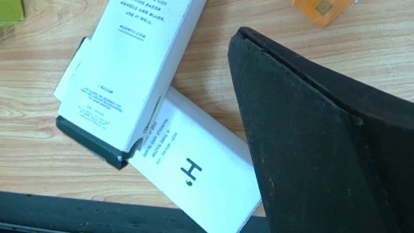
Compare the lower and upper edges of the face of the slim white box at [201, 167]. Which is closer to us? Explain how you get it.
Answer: Normal (right, down, forward): (-0.27, 0.16, -0.95)
Result: the upper edge
